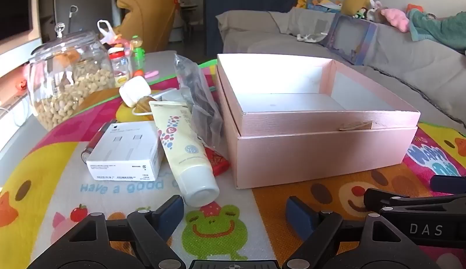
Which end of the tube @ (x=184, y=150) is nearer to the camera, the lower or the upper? lower
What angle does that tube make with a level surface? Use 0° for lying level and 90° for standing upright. 11 degrees
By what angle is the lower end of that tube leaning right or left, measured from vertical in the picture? right by 20 degrees
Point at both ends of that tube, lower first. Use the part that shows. (x=205, y=204) and (x=165, y=95)
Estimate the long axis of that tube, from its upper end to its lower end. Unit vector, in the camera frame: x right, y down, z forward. [0.41, 0.67, -0.62]
